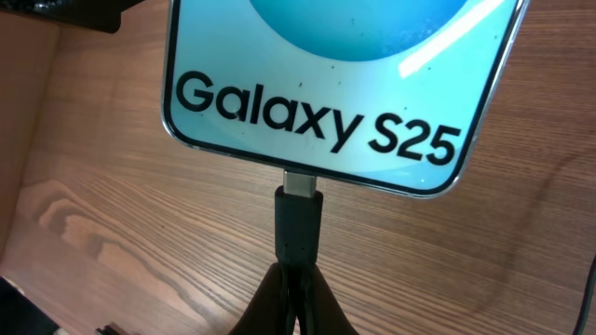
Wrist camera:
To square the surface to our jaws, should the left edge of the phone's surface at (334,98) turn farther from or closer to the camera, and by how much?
turn it closer to the camera by 8 degrees
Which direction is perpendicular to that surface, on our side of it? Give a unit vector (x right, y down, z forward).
x=-0.14, y=0.24, z=-0.96
